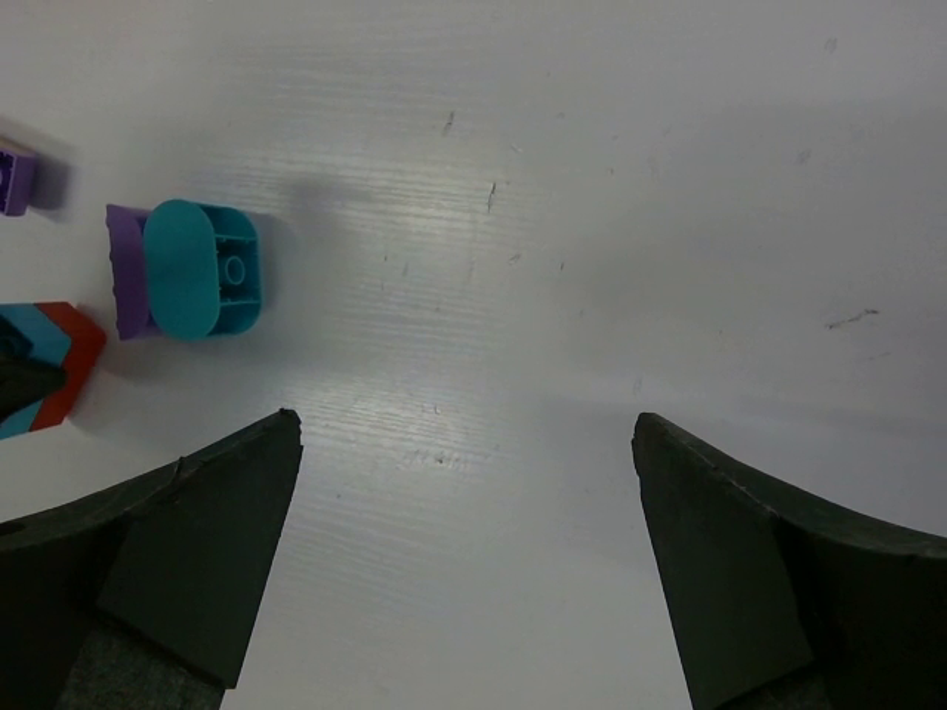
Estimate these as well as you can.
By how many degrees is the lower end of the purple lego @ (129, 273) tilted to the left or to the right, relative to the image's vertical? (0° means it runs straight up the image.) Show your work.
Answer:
Ends: lower (135, 338); upper (123, 205)
Result: 5 degrees to the right
